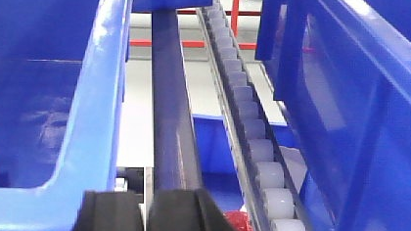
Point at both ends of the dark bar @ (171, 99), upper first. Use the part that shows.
(164, 9) and (177, 189)
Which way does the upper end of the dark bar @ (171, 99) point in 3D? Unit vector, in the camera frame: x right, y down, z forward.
[-0.10, -0.55, 0.83]
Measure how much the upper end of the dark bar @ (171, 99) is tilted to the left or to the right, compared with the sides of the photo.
4° left
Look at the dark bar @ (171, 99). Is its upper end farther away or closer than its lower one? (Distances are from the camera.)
Farther away
